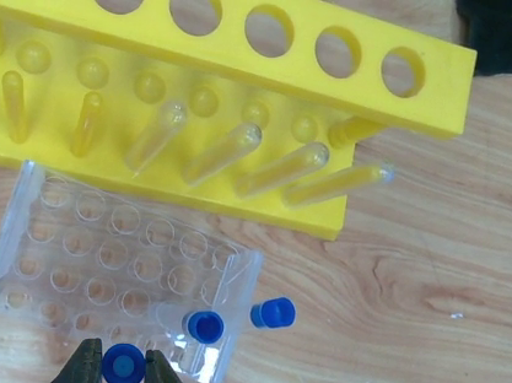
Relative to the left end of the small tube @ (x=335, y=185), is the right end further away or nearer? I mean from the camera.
Nearer
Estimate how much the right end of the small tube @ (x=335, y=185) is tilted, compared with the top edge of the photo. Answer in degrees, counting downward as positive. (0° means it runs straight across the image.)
-19
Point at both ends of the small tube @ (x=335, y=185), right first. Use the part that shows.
(x=392, y=166) and (x=283, y=203)
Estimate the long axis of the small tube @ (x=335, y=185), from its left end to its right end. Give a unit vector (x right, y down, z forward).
[0.49, -0.20, -0.85]
